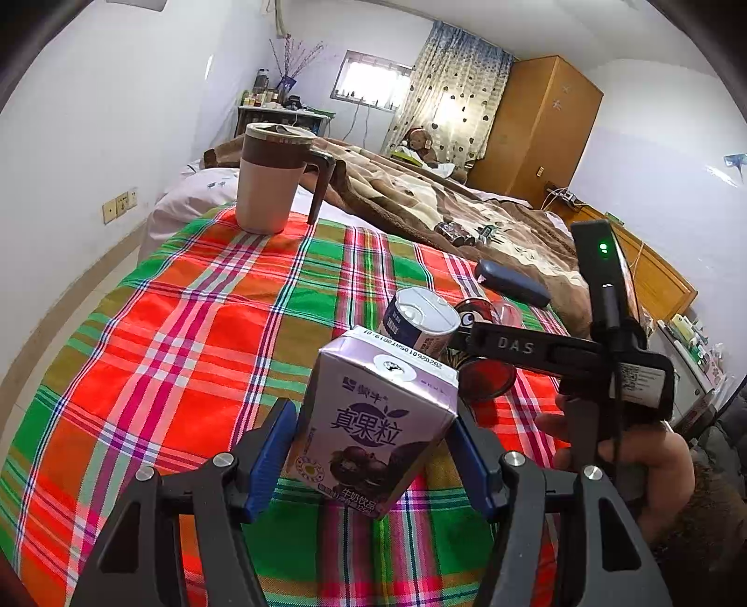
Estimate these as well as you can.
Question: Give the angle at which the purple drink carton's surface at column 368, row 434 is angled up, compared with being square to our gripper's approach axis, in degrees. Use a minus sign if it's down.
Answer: 4

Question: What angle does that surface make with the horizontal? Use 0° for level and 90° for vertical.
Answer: 67°

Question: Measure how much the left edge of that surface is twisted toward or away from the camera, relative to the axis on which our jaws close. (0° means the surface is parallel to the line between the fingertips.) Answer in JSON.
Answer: {"direction": "away", "degrees": 12}

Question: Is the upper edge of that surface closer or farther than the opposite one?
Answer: Closer

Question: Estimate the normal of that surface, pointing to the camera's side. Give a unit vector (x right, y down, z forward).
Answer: (-0.19, 0.12, -0.97)

